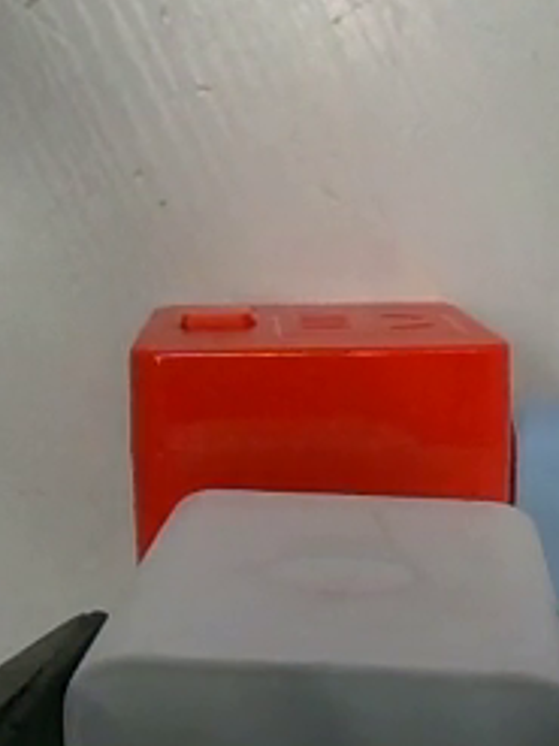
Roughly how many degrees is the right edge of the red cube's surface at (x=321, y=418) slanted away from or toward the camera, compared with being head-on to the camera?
Away by 2 degrees

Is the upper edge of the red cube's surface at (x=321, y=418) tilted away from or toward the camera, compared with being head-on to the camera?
Toward

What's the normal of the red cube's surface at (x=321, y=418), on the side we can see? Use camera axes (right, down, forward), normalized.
[0.00, 0.17, -0.99]

